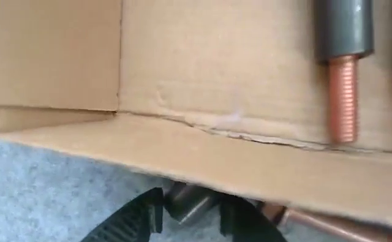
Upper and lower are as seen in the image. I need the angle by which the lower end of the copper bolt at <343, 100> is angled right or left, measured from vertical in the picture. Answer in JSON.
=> {"direction": "left", "degrees": 1}
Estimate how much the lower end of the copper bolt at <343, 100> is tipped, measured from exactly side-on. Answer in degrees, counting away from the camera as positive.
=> 1
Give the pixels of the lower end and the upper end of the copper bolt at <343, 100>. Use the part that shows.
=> <343, 143> and <344, 55>
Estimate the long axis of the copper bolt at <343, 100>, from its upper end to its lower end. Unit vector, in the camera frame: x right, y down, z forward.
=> [0.06, 1.00, 0.06]
